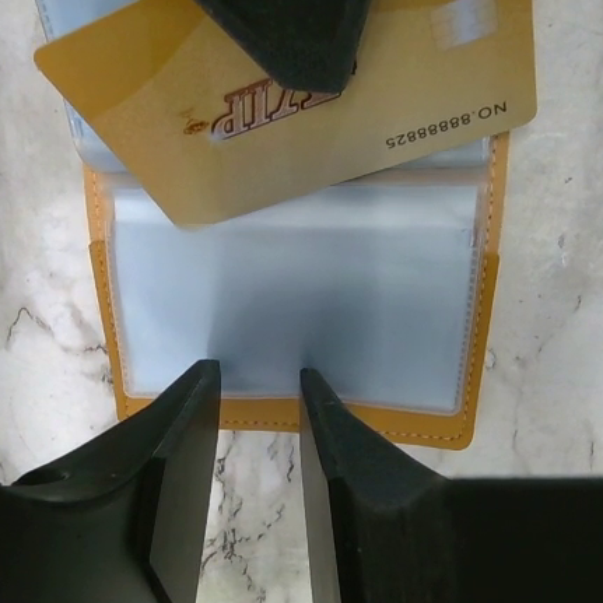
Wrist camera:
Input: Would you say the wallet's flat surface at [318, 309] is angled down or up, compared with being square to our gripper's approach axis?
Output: Up.
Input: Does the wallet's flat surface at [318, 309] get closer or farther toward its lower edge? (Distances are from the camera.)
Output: Farther.
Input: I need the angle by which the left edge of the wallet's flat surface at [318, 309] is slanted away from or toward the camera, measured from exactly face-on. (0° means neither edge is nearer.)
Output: 6 degrees away.
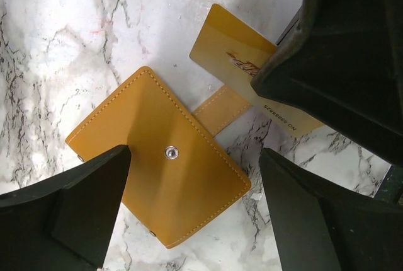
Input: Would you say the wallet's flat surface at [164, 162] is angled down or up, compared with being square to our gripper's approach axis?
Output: Up.
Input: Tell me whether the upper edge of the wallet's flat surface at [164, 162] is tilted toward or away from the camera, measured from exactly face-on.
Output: Toward.
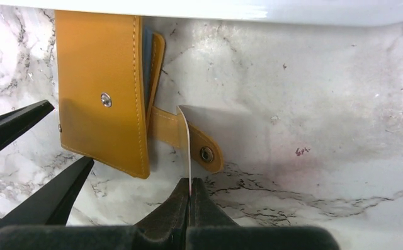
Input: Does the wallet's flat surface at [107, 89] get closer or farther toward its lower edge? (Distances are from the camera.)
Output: Farther.
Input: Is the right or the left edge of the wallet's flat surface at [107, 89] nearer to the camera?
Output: Right.
